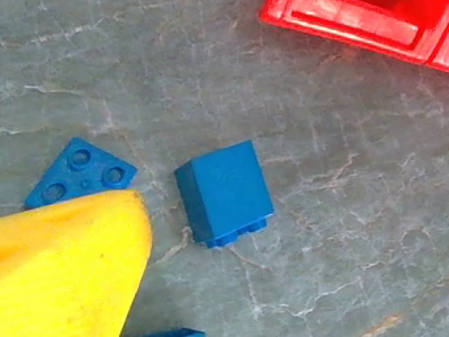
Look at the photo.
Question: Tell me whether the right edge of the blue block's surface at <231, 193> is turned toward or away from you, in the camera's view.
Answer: away

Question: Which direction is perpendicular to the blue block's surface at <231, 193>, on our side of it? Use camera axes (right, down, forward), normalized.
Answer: [0.30, -0.15, -0.94]

